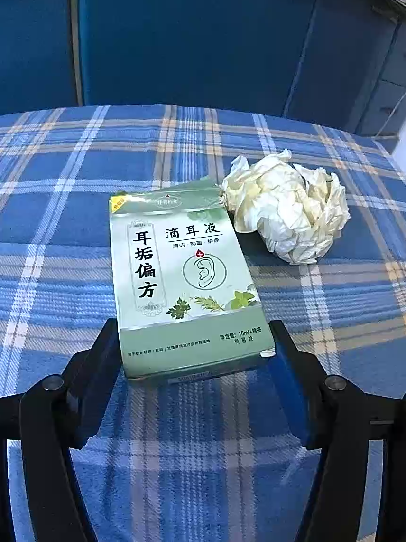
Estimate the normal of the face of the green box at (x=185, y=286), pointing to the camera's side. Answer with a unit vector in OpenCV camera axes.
(0.06, -0.54, -0.84)

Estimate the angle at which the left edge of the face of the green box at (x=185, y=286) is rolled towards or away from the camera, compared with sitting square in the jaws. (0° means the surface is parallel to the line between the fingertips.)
Towards the camera by 2 degrees

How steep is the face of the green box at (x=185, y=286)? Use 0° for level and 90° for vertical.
3 degrees

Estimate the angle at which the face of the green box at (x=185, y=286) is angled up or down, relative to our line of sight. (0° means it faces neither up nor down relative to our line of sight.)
Up by 30 degrees

